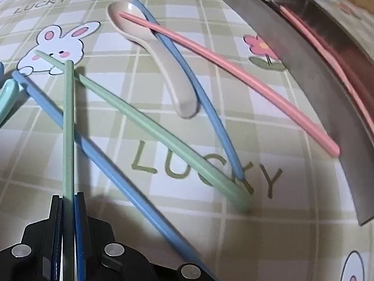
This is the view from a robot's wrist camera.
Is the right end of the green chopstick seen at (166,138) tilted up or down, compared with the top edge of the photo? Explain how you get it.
Ends: right (251,209); left (74,74)
Result: Down

